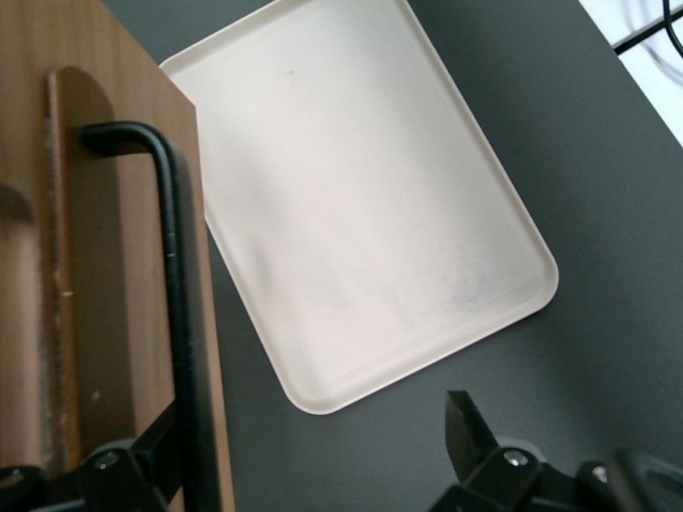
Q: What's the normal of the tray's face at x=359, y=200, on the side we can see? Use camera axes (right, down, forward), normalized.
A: [-0.11, -0.09, -0.99]
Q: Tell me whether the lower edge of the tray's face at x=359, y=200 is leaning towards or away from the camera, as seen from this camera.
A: towards the camera
